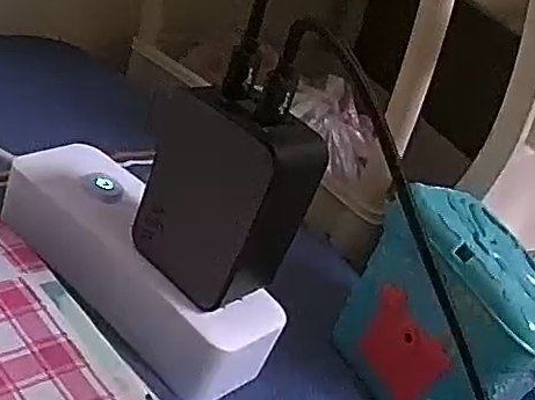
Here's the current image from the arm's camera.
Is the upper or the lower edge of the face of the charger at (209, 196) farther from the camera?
The lower edge
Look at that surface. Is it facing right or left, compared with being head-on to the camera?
Left
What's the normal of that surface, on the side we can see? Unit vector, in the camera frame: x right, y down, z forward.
[-0.48, 0.22, -0.85]
